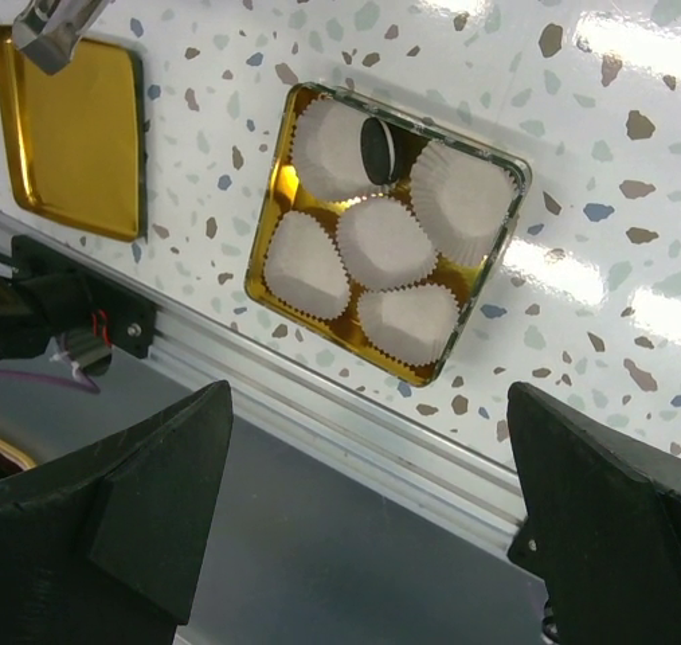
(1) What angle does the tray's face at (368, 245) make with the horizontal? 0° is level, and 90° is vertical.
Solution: 2 degrees.
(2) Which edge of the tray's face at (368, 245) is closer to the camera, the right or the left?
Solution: The right edge.
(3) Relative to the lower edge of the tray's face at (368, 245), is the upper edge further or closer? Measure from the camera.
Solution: Closer.
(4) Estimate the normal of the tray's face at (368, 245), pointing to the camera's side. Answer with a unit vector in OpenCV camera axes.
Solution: [-0.47, 0.31, -0.82]
